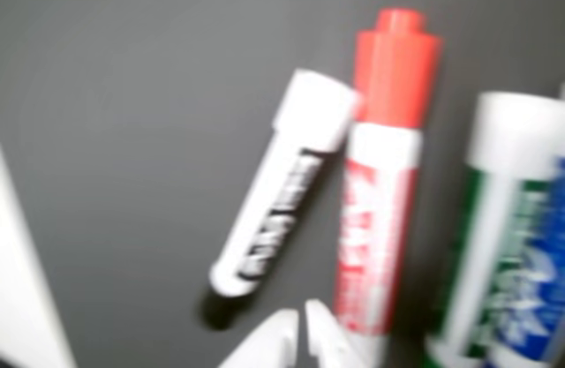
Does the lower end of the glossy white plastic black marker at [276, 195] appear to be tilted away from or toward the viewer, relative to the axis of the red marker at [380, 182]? away
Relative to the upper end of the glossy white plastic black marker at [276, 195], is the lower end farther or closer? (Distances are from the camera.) farther
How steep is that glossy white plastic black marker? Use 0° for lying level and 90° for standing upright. 2 degrees
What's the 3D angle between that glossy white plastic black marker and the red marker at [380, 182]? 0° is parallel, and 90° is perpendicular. 22 degrees
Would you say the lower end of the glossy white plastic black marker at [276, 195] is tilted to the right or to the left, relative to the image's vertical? left
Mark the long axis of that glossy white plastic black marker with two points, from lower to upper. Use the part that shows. [216, 324] and [331, 78]
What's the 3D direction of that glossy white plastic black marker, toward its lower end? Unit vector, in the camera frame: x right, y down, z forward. [-0.38, 0.80, 0.46]
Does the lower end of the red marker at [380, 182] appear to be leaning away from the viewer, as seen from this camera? yep
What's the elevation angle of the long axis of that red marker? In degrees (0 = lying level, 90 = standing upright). 4 degrees
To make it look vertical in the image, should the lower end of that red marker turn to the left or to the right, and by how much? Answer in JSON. {"turn": "right", "degrees": 8}
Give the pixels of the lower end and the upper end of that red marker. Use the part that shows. [356, 362] and [405, 8]
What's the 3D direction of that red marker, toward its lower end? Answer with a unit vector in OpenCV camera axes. [-0.04, 0.94, 0.35]
